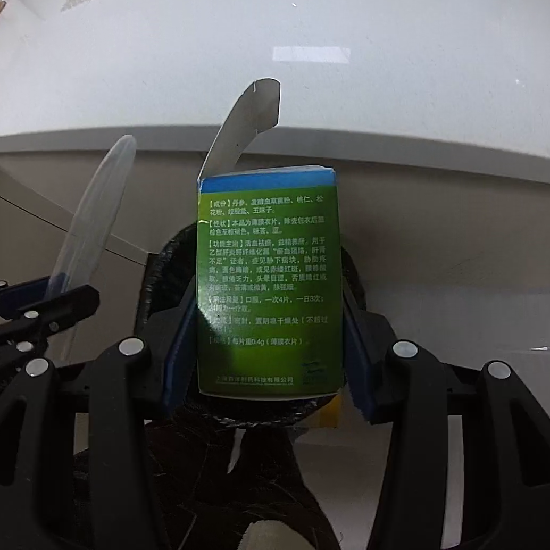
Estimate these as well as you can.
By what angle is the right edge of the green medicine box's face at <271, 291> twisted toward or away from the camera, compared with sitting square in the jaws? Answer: 7 degrees toward
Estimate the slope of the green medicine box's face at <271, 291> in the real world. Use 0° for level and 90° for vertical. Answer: 7 degrees
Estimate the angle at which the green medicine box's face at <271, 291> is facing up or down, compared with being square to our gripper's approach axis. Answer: 29 degrees up
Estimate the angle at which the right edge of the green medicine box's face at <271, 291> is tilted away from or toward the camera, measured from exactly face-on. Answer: 7 degrees toward
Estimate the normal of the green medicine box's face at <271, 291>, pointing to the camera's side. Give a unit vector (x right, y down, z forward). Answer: [-0.10, -0.04, -0.99]
